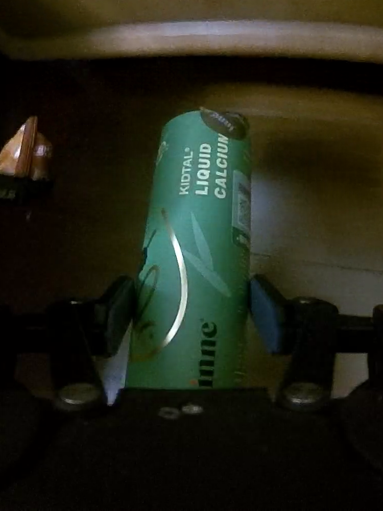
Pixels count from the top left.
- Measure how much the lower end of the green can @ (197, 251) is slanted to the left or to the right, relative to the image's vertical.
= left by 3 degrees
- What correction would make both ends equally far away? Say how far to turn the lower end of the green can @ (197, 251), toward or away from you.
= turn it away from me by 23 degrees
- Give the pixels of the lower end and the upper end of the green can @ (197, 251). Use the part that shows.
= (190, 392) and (204, 108)
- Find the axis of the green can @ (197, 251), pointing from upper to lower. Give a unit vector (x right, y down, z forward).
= [-0.05, 0.94, -0.32]
